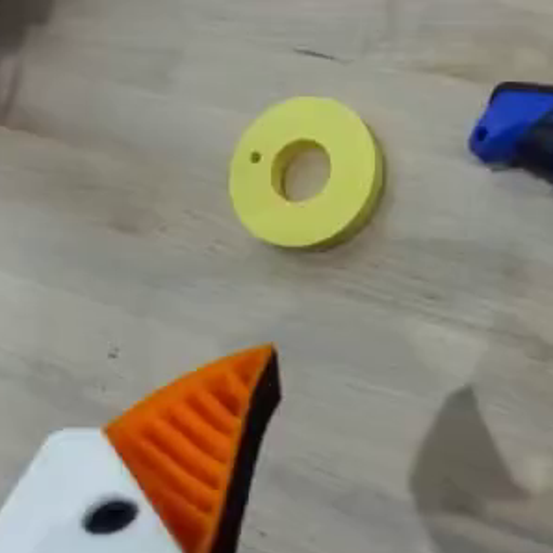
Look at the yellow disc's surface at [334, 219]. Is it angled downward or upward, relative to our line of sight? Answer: up
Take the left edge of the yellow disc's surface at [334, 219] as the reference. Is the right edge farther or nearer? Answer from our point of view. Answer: nearer
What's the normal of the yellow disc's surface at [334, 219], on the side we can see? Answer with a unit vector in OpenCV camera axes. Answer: [-0.43, -0.20, -0.88]
